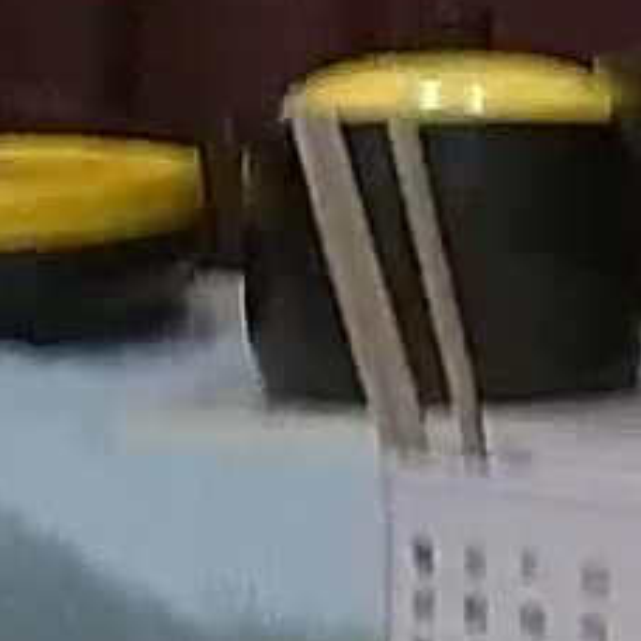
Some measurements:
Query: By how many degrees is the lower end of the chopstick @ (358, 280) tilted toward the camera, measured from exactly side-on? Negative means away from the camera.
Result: 0
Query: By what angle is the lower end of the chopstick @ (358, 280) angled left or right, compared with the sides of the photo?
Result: 16 deg right
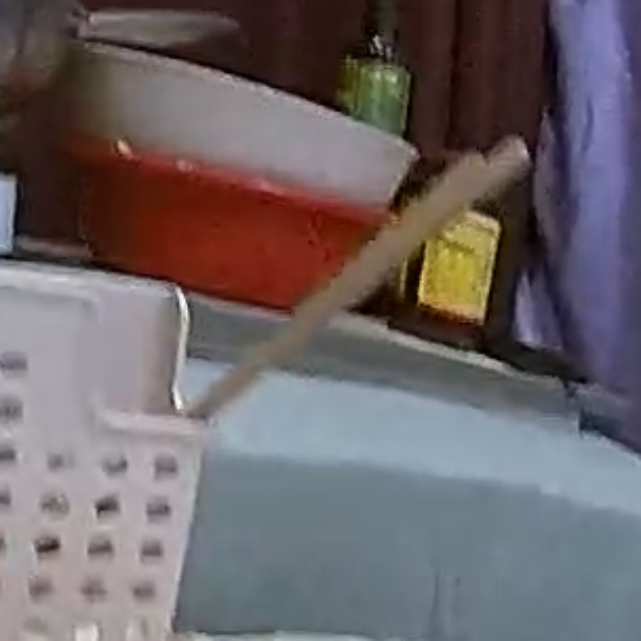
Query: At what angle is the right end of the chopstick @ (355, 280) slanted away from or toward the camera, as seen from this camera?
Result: 7 deg toward
